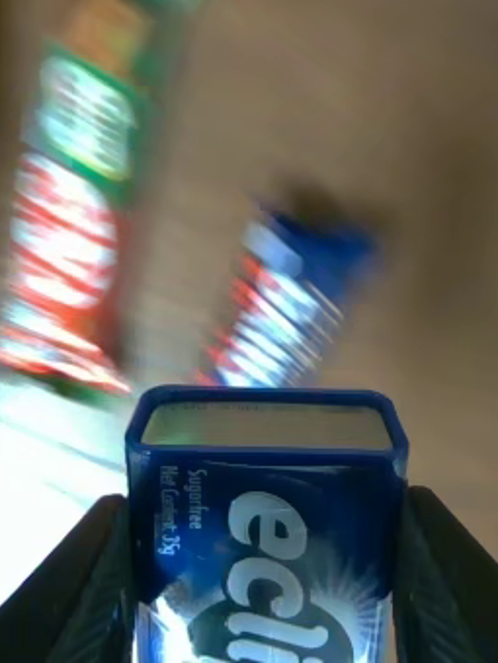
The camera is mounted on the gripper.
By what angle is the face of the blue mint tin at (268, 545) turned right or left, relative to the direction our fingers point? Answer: 0 degrees.
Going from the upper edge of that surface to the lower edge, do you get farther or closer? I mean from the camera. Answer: Farther.
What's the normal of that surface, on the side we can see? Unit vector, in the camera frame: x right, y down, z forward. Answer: [-0.01, 0.29, -0.96]
